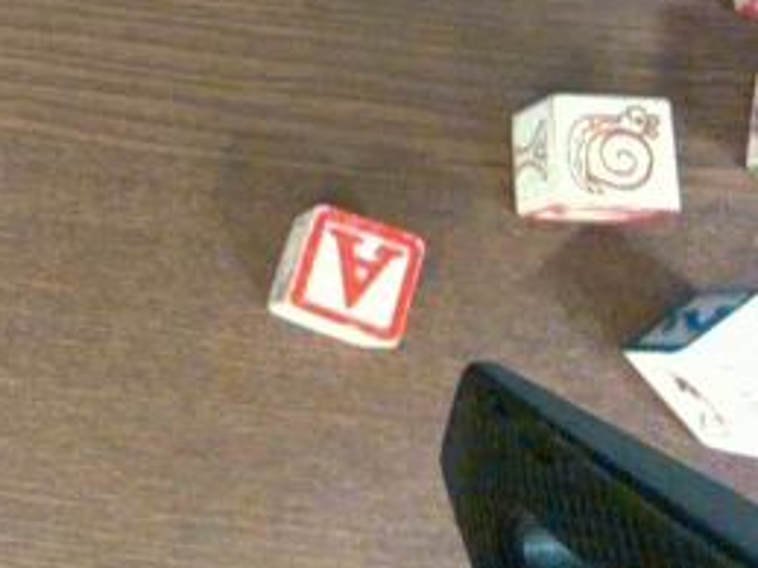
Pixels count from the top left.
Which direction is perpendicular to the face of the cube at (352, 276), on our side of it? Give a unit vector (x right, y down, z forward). [0.26, -0.08, -0.96]
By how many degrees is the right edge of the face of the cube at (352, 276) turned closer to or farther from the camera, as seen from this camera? 14° farther
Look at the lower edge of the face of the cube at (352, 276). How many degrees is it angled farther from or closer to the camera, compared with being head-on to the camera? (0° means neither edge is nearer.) 5° closer
